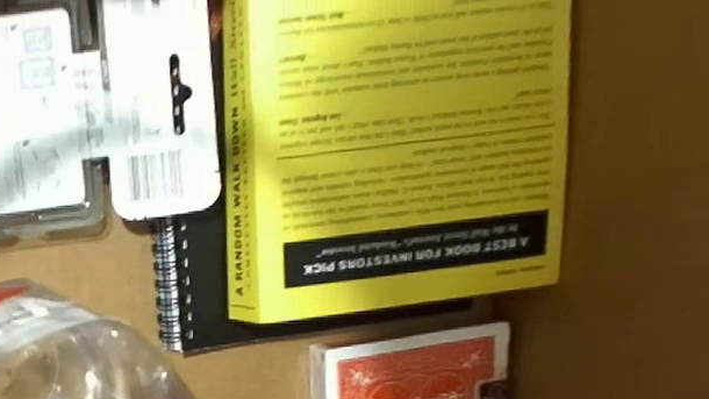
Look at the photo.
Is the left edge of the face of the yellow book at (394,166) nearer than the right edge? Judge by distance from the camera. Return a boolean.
True
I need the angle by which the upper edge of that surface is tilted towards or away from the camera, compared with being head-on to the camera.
2° away from the camera
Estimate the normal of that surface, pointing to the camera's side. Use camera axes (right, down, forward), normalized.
x=0.47, y=-0.01, z=-0.88
